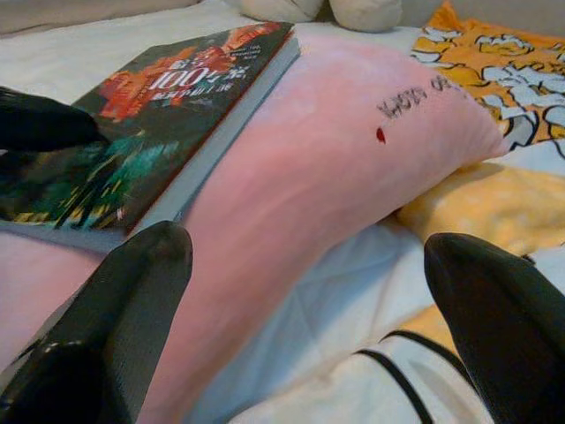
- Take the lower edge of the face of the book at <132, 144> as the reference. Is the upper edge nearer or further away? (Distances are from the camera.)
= further away
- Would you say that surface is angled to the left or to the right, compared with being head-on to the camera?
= to the left
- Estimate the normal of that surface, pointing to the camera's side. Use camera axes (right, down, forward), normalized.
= [-0.28, -0.68, -0.68]
